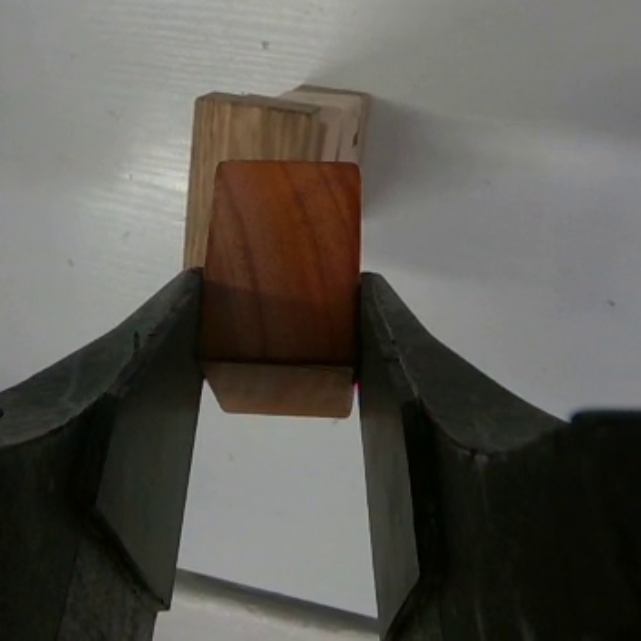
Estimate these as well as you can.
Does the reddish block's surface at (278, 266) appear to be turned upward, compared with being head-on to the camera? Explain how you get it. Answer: Normal (right, down, forward): (-0.02, -0.10, -1.00)
Result: yes
